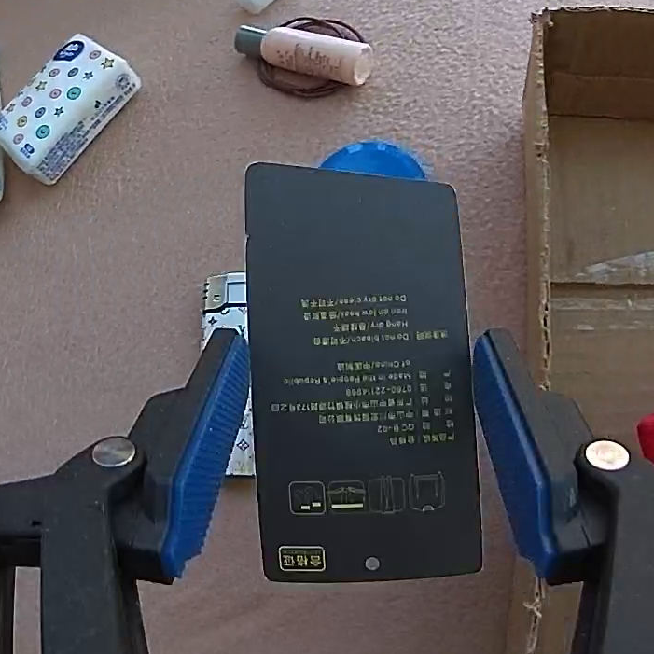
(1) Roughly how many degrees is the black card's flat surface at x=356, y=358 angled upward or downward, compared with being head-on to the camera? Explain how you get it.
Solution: Normal (right, down, forward): [-0.03, -0.08, -1.00]
Result: Up by 1 deg
